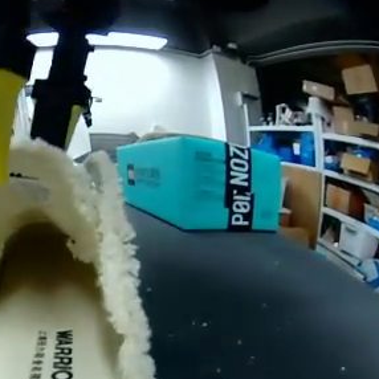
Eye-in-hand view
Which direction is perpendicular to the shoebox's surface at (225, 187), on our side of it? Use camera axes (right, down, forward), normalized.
x=0.50, y=0.10, z=-0.86
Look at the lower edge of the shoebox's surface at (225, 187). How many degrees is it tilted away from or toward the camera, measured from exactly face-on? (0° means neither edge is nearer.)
8 degrees away from the camera
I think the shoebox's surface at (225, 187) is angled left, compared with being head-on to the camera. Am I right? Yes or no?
no
